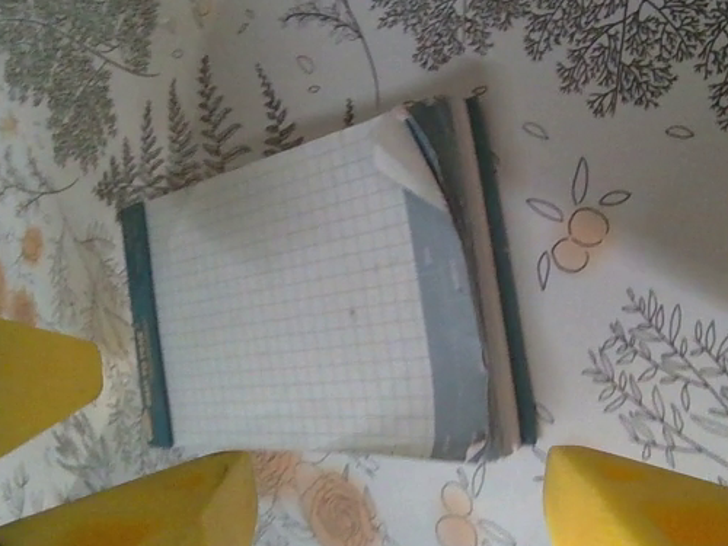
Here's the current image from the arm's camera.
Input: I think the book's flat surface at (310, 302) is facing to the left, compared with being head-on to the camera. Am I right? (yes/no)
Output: yes
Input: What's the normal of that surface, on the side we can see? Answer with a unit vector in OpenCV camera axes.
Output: [-0.59, 0.05, -0.81]
